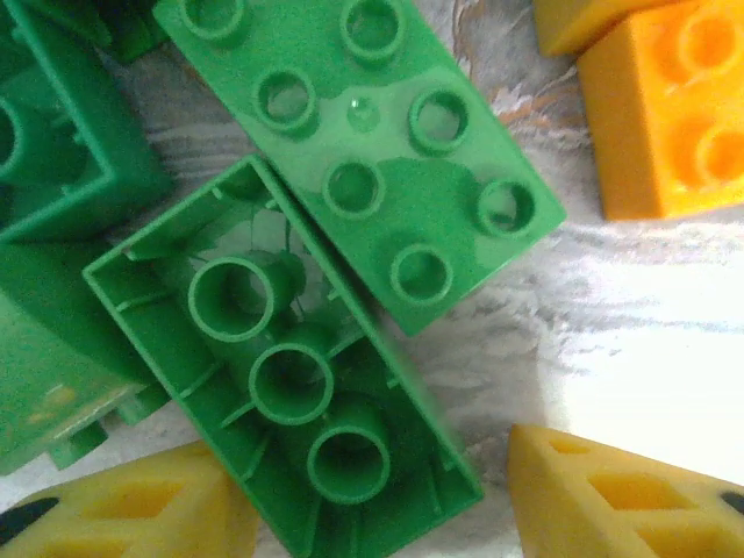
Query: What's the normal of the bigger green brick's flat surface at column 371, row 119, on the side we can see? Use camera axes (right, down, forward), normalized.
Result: x=-0.06, y=0.14, z=-0.99
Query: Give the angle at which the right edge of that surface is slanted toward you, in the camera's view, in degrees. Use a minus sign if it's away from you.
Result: 4
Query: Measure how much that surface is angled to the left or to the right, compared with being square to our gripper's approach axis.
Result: 2° left.
